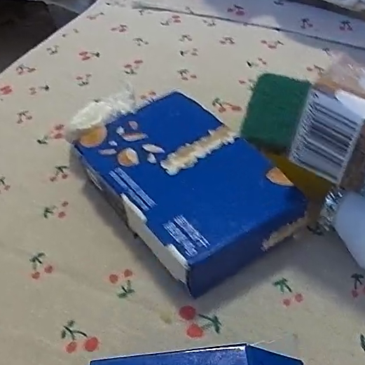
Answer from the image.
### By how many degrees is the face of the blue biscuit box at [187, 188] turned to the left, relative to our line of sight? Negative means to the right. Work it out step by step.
Normal (right, down, forward): [-0.08, -0.68, -0.73]
Result: 6

